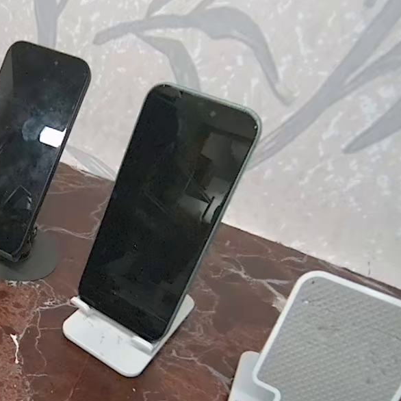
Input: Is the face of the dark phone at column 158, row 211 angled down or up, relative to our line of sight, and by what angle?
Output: 4° down
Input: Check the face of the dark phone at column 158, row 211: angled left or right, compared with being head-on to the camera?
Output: Left
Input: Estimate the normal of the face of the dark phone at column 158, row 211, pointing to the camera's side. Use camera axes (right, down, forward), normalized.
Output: x=-0.23, y=0.04, z=-0.97
